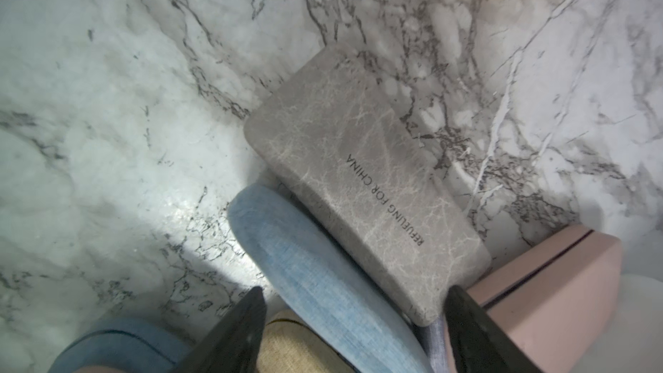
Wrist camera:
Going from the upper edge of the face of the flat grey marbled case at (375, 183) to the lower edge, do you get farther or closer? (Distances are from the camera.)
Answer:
Farther.
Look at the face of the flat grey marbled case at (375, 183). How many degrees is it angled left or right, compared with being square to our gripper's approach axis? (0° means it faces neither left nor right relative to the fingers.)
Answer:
11 degrees right.
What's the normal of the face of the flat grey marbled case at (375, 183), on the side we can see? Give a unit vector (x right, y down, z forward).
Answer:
[0.11, 0.29, -0.95]
